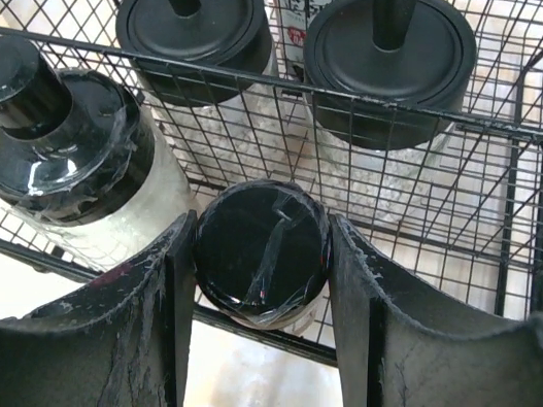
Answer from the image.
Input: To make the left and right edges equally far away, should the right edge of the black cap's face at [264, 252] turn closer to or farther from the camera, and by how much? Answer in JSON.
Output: {"turn": "farther", "degrees": 5}
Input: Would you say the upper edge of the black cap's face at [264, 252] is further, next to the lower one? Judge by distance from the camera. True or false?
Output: True
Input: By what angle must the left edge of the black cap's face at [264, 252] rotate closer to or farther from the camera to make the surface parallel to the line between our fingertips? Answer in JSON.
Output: {"turn": "closer", "degrees": 4}
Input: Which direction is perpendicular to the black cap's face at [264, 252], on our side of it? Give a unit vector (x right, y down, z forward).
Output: (-0.07, -0.25, -0.97)
